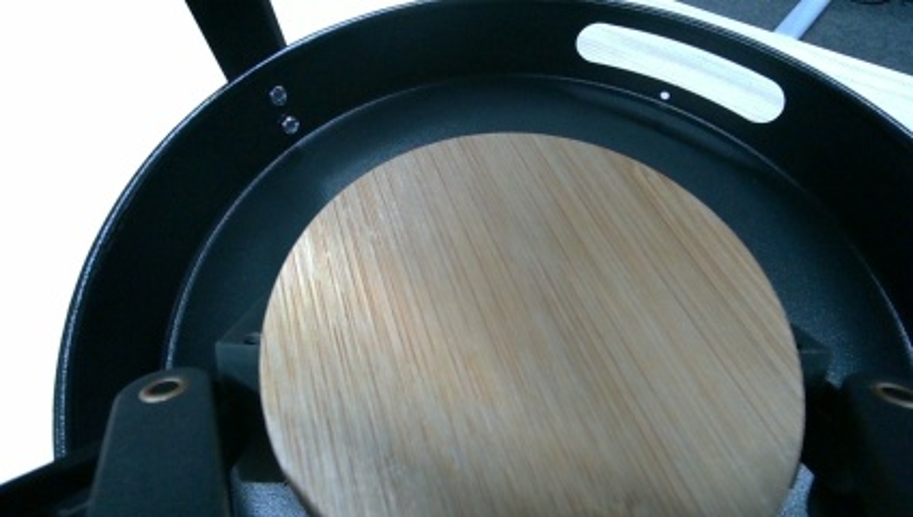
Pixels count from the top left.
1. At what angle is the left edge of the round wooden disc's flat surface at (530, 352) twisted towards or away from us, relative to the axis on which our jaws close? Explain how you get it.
Normal (right, down, forward): (0.00, -0.52, -0.85)
Line between the fingertips: (1.00, 0.01, 0.01)
Result: away by 1 deg
